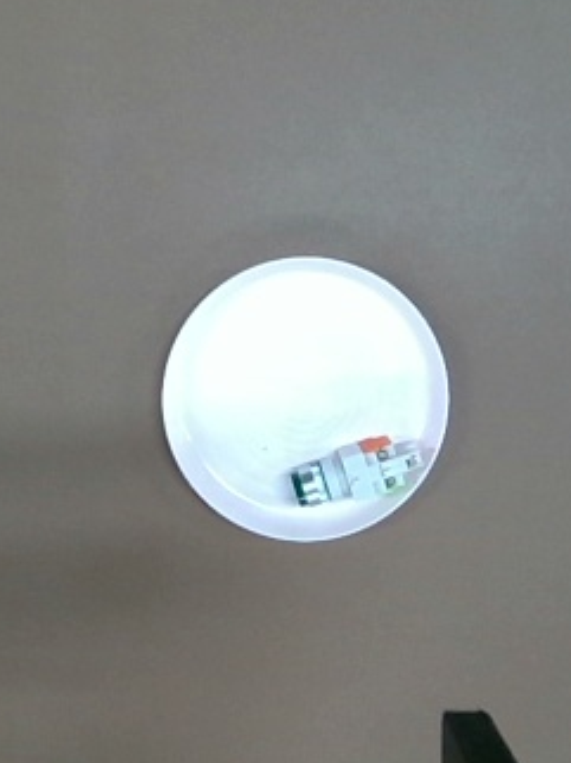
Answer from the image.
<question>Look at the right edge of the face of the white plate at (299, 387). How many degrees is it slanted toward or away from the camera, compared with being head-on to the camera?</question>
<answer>3 degrees away</answer>
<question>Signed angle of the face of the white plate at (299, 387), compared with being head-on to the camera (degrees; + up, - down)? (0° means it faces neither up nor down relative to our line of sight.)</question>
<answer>-7</answer>
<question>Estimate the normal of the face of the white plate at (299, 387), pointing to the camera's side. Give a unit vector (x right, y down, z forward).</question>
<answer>(0.04, 0.11, -0.99)</answer>
